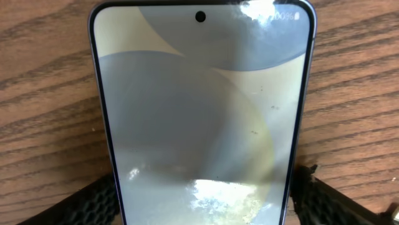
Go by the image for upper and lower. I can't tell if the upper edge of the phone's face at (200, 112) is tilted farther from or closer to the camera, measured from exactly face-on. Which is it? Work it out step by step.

Normal (right, down, forward): [-0.01, 0.34, -0.94]
Result: Closer.

